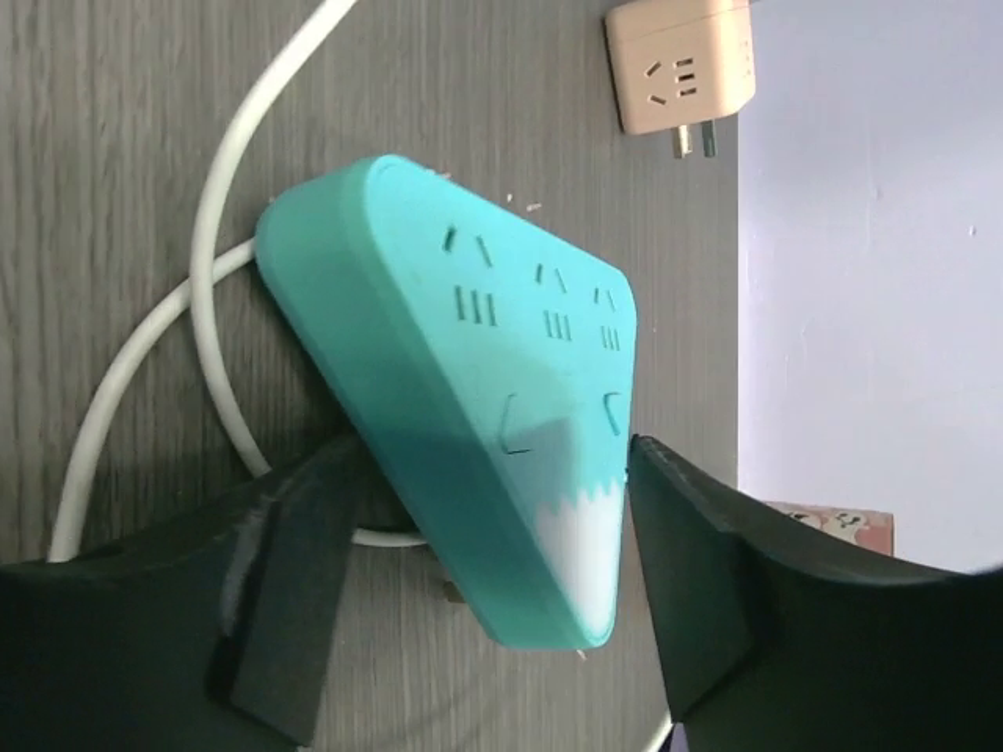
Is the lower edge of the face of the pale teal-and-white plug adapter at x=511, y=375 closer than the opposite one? Yes.
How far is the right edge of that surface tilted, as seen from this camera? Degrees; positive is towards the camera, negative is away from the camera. -59
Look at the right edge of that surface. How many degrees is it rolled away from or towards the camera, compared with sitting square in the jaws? Away by 57°.
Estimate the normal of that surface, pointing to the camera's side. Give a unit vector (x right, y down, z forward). [0.84, -0.17, -0.52]
